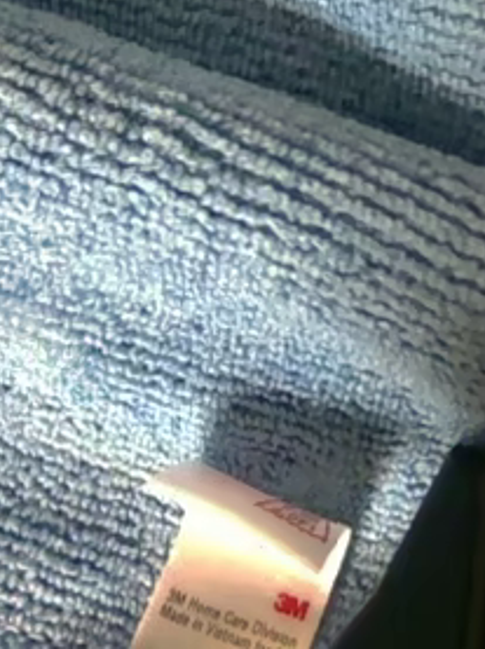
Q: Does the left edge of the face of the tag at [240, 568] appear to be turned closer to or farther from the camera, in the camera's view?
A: Farther.
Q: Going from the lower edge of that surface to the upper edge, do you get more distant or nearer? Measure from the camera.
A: Nearer.
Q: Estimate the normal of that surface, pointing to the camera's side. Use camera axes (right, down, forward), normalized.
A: [-0.41, 0.34, -0.84]
